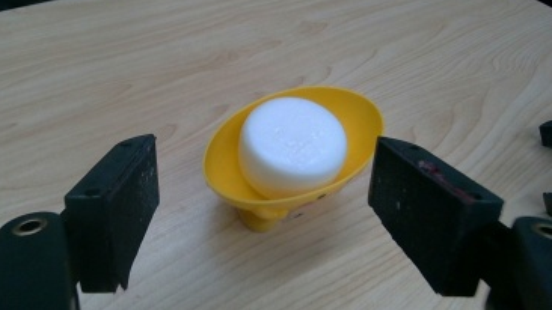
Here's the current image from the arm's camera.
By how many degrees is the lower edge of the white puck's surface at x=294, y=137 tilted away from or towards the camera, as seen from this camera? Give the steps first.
Normal (right, down, forward): (0.15, -0.56, -0.82)
Result: towards the camera by 38 degrees
